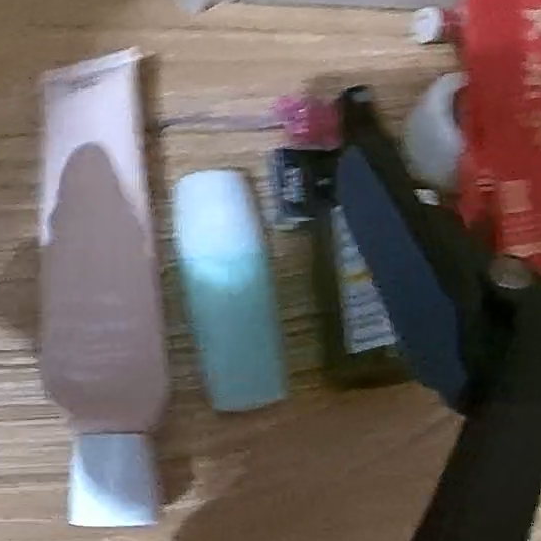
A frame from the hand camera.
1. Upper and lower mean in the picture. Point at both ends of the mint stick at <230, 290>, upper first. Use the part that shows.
<208, 169> and <251, 411>
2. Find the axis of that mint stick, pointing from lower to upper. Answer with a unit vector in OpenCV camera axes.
x=-0.21, y=-0.94, z=0.26
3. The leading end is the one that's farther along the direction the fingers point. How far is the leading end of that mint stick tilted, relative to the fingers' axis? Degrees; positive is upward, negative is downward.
31
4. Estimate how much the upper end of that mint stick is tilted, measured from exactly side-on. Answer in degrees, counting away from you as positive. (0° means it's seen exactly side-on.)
15
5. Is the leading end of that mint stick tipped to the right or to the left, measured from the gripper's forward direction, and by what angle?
7 degrees to the left.
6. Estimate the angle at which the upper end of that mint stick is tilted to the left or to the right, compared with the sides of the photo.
10 degrees to the left.
